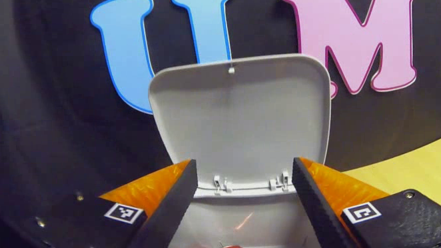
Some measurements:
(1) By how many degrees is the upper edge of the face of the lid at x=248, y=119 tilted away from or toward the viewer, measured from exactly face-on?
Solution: 30 degrees toward
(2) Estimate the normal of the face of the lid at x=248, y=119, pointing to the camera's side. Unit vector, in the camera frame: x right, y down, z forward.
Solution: (-0.08, 0.52, -0.85)
